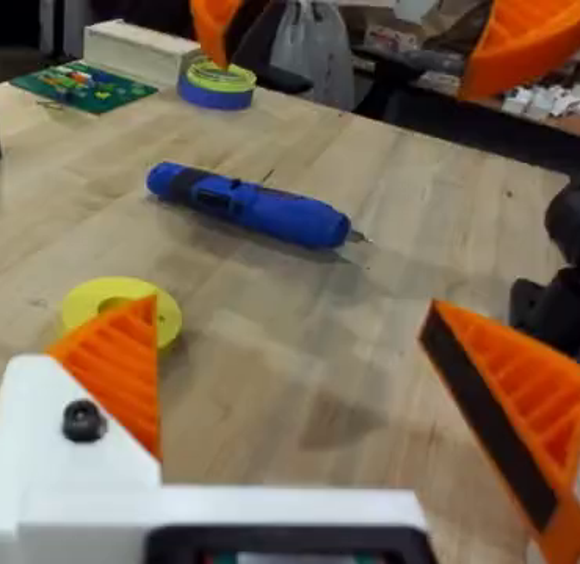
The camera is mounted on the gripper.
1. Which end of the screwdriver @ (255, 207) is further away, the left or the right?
left
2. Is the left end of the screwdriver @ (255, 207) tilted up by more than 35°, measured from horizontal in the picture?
no
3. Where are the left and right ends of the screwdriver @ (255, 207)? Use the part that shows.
(148, 174) and (367, 242)
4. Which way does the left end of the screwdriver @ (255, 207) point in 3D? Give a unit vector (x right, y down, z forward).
[-0.94, -0.33, 0.09]
